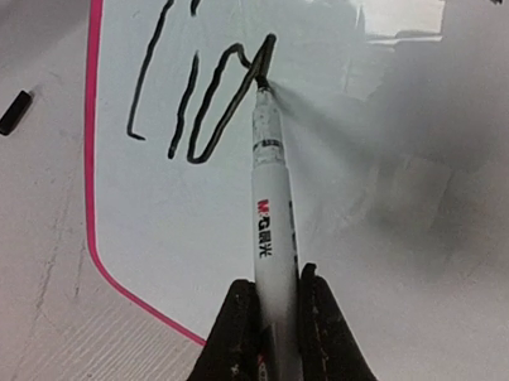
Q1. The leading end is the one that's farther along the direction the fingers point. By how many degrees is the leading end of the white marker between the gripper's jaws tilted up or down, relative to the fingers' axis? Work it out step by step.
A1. Ends: upper (264, 87); lower (285, 380)
Axis, lower to upper (right, down, forward): (-0.03, -0.82, 0.57)
Fingers: (0.04, -0.66, 0.75)
Result: 14 degrees up

